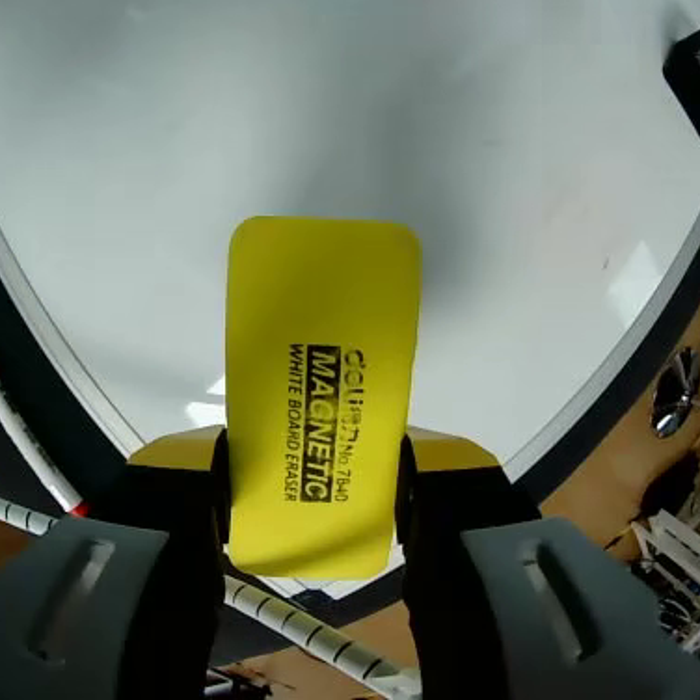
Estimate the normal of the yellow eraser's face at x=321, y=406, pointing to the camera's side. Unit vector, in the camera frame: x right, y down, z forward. x=0.09, y=0.14, z=-0.99
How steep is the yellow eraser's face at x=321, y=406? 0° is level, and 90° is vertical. 5 degrees
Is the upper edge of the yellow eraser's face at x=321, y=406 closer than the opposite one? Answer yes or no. yes
